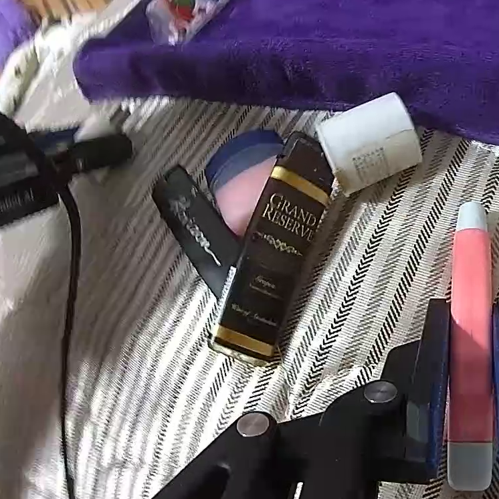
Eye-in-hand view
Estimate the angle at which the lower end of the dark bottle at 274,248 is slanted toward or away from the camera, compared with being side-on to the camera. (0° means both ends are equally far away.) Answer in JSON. {"direction": "toward", "degrees": 6}
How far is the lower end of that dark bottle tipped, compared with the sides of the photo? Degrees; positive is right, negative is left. -19
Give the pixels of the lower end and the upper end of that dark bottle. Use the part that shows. 241,359 and 317,139
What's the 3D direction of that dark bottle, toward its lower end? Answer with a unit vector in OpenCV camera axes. (-0.35, 0.93, -0.07)
